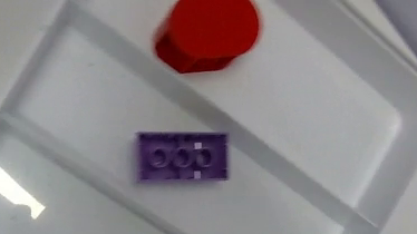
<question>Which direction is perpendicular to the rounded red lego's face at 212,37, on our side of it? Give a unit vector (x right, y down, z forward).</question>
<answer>[0.42, -0.19, -0.89]</answer>
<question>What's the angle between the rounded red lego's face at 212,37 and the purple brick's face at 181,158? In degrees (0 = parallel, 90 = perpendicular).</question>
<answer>3 degrees</answer>
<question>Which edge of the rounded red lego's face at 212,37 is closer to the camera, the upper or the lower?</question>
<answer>Lower</answer>
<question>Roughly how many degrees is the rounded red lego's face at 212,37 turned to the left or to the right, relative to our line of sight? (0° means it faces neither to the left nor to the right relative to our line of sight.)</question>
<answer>Right by 26 degrees</answer>
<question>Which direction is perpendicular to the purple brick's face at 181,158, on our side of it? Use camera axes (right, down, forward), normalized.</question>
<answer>[0.39, -0.14, -0.91]</answer>
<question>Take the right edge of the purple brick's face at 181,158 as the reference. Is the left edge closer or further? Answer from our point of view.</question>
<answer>Closer</answer>
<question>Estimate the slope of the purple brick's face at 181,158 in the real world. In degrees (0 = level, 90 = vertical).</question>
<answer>3 degrees</answer>
